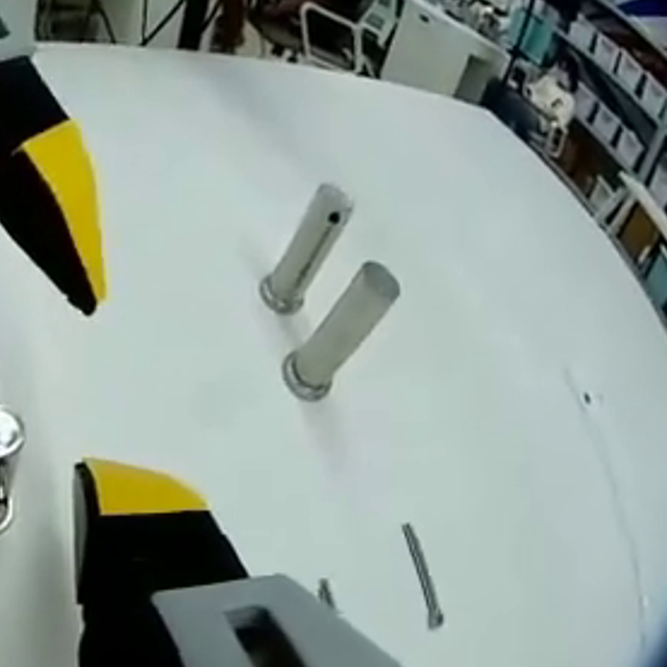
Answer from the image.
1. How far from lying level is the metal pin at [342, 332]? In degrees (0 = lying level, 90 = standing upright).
88°
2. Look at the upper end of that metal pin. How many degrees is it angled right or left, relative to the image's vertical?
right by 39°
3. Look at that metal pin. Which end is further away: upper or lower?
the lower end
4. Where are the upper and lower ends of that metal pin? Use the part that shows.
[388, 270] and [291, 390]
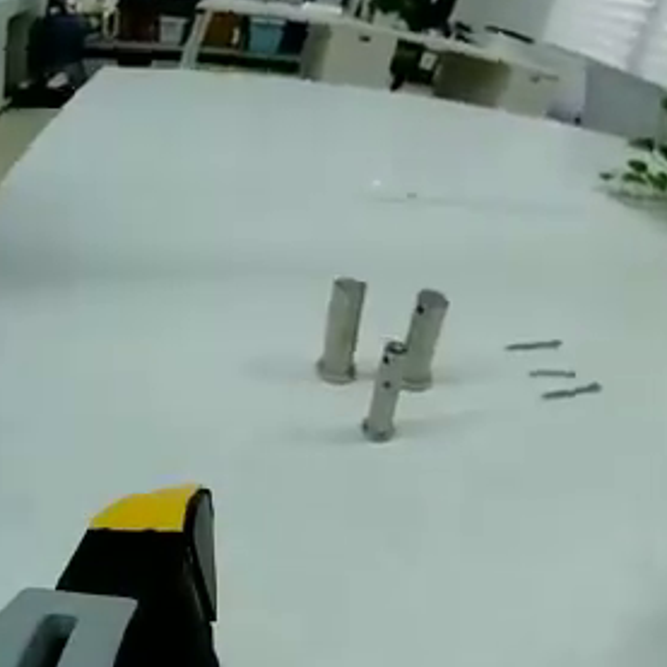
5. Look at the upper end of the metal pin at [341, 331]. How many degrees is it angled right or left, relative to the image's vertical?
right by 8°
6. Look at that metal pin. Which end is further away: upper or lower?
the lower end
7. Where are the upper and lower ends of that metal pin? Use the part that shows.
[349, 278] and [334, 383]
